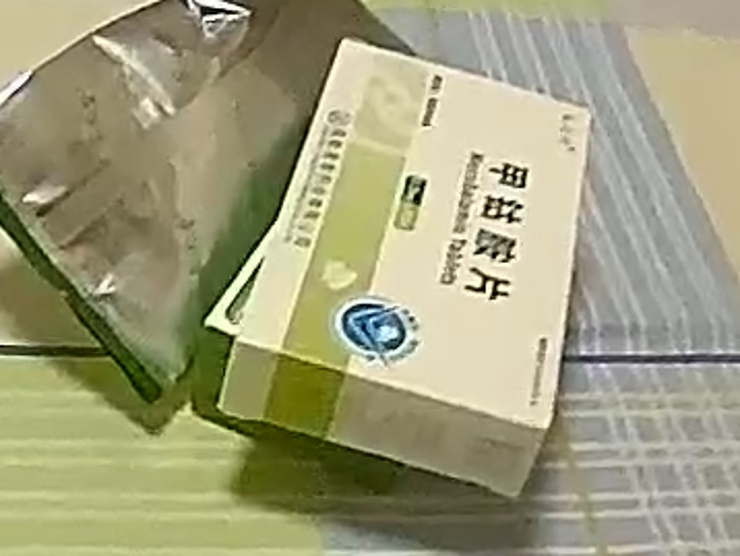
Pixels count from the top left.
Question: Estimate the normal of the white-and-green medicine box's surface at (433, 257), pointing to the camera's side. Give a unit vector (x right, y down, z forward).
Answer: [0.21, -0.70, -0.68]

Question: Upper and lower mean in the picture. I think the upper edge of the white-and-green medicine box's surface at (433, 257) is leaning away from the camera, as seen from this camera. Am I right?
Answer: Yes

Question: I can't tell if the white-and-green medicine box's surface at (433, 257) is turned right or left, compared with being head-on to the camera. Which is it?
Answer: Right

